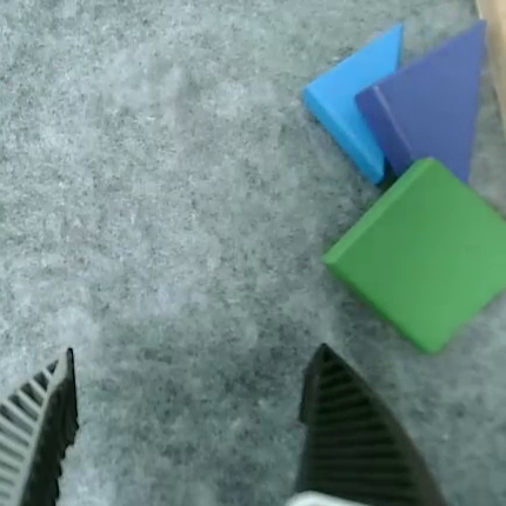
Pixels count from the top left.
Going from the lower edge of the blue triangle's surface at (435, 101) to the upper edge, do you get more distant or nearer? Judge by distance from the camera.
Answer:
more distant
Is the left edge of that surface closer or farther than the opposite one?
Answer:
closer
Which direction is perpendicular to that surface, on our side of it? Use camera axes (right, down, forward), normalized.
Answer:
[0.32, -0.15, -0.94]
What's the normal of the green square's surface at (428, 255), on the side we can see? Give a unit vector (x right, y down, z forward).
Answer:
[0.03, -0.07, -1.00]
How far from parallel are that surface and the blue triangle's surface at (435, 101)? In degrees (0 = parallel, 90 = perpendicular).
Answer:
18 degrees
